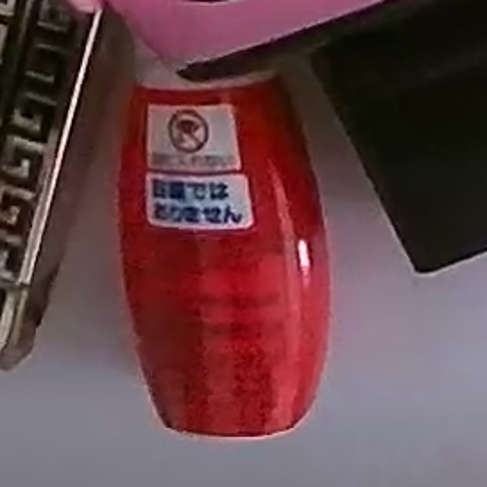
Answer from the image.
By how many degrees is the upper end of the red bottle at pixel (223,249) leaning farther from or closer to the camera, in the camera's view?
closer by 18 deg

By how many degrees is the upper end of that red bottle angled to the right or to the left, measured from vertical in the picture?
left by 6 deg

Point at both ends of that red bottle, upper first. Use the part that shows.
(204,58) and (245,438)

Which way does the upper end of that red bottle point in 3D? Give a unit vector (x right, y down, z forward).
(-0.09, -0.95, -0.30)

